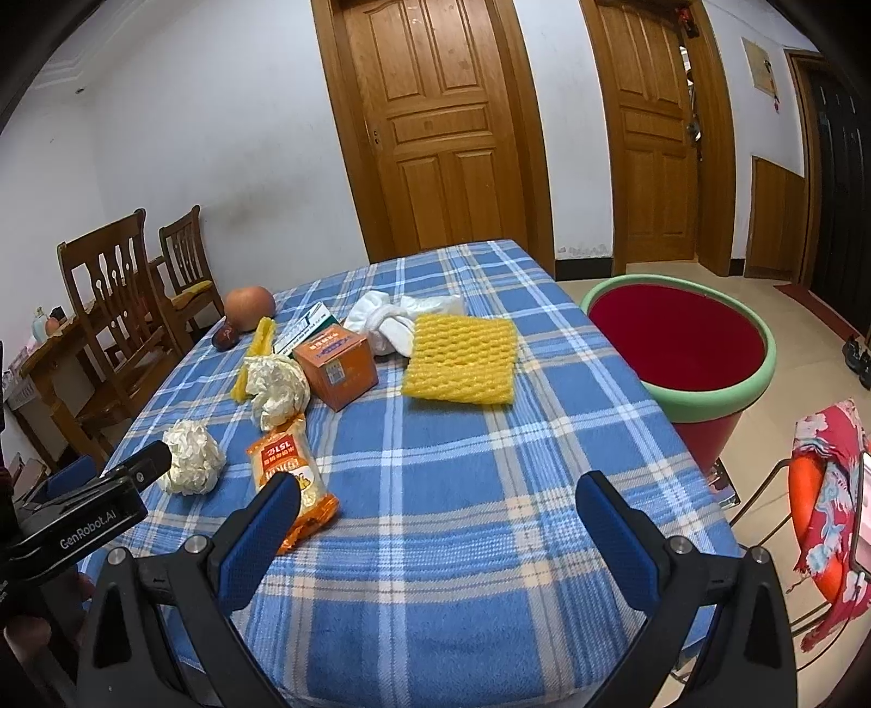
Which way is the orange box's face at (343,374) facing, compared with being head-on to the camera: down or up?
Down.
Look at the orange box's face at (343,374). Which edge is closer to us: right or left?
Left.
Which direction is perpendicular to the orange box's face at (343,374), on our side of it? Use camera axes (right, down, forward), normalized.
(0.70, 0.28, -0.65)
